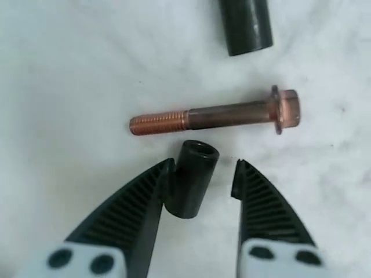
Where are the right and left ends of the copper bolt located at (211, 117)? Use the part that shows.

(299, 107) and (129, 126)

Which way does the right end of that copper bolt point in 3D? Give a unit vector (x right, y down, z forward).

[0.95, -0.09, -0.29]

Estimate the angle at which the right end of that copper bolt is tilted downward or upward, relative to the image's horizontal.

6 degrees up

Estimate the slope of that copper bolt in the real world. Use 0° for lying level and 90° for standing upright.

5 degrees

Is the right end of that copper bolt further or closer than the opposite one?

Closer

